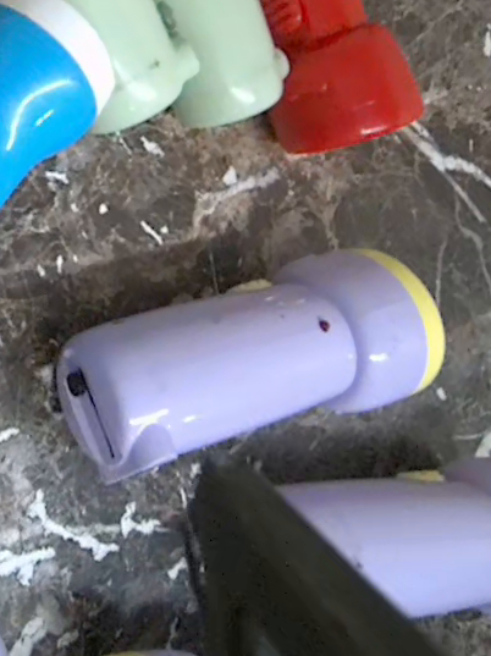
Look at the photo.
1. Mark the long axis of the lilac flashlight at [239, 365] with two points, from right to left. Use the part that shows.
[437, 306] and [64, 417]
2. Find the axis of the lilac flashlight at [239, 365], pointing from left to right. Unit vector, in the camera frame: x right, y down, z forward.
(0.70, -0.24, 0.67)
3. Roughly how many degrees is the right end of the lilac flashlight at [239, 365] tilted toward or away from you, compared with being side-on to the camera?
away by 43 deg
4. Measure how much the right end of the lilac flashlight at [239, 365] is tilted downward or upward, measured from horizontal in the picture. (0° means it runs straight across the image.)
up by 17 deg
